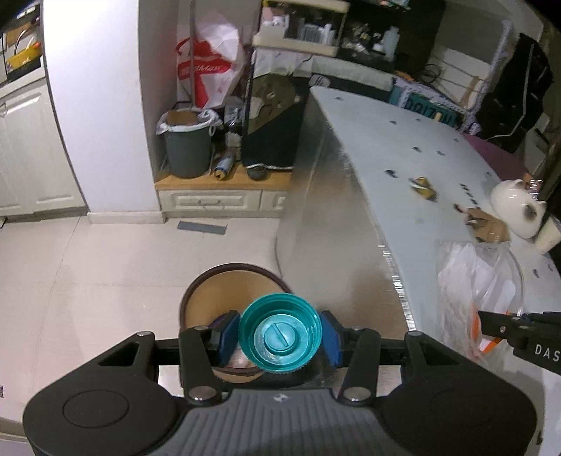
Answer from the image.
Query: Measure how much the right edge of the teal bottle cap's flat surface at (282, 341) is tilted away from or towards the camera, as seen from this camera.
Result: towards the camera by 4 degrees
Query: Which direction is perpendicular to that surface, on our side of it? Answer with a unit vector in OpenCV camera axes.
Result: [-0.08, -0.54, -0.84]
